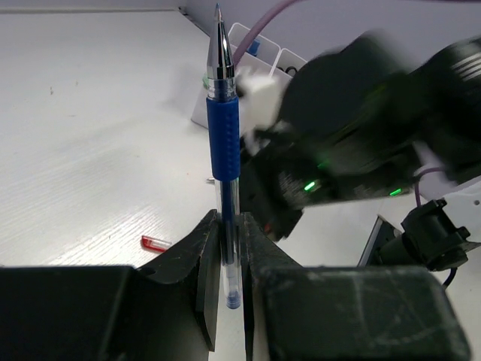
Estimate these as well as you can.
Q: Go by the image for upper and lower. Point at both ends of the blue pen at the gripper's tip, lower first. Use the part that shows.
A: (234, 308) and (217, 4)
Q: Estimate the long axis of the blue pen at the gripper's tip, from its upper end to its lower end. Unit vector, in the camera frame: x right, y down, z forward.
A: (0.02, 0.82, 0.57)
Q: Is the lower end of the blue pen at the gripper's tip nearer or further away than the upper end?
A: further away
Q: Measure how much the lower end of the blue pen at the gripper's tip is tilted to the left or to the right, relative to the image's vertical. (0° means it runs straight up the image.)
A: right by 3 deg
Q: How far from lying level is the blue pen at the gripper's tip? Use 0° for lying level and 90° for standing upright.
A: 62 deg
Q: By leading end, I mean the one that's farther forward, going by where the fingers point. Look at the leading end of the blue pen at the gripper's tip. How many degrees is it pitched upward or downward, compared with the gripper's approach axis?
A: up by 75 deg
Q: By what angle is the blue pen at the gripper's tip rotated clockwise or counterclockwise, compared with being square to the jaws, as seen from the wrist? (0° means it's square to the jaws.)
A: 0 deg
